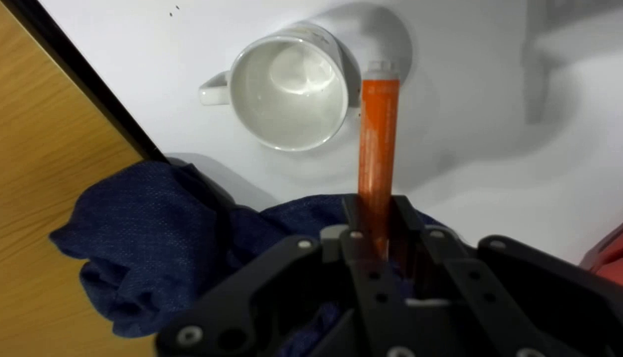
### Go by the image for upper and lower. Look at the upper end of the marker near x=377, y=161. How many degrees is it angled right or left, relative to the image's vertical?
Right by 3 degrees.

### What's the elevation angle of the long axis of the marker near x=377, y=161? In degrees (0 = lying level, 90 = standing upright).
20 degrees.

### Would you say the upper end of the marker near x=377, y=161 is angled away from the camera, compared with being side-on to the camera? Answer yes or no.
No.

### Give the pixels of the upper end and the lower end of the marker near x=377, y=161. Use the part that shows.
x=382, y=61 and x=373, y=259

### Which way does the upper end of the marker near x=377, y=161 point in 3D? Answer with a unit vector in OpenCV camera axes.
(-0.01, -0.96, -0.26)

